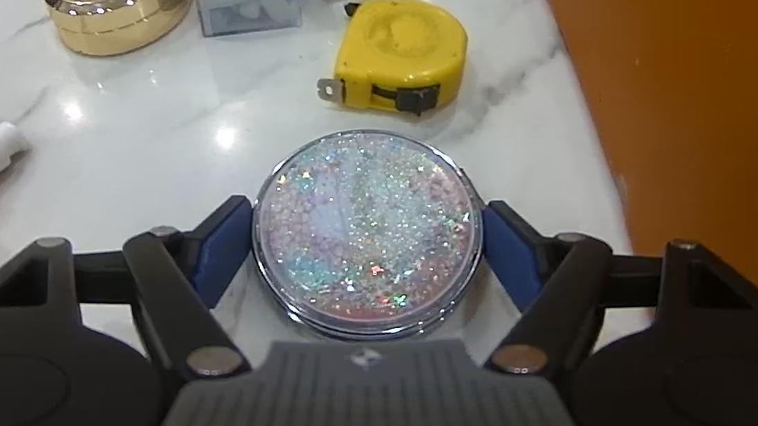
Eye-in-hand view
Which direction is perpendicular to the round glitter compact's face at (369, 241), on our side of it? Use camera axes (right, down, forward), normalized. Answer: x=0.03, y=-0.47, z=-0.88
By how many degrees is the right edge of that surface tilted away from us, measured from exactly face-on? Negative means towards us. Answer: 1
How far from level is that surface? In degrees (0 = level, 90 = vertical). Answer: 2°
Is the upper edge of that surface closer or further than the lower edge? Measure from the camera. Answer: further
